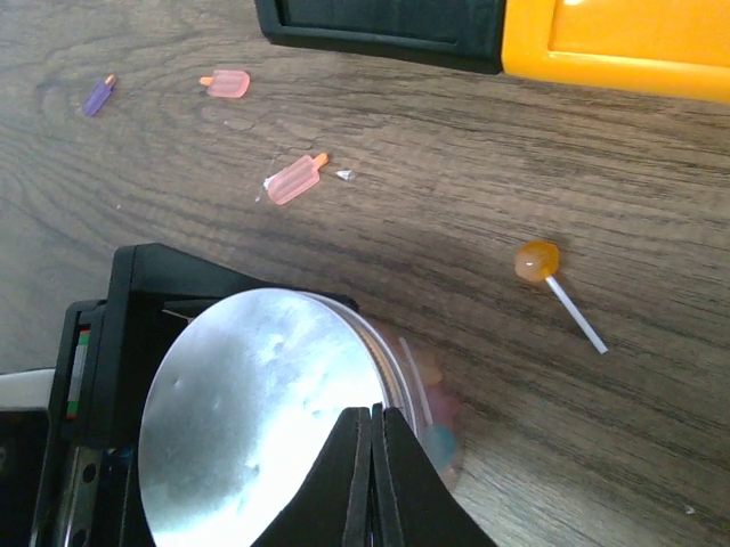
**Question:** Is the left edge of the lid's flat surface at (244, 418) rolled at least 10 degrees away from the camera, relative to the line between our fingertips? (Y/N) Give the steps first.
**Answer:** Normal (right, down, forward): x=-0.40, y=-0.21, z=-0.89
Line between the fingertips: x=1.00, y=0.00, z=-0.01
Result: Y

